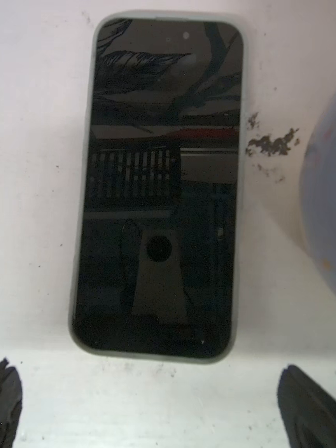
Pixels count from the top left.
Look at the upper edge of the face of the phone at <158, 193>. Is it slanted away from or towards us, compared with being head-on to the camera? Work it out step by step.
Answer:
Normal (right, down, forward): x=0.03, y=-0.13, z=-0.99
Result: Away.
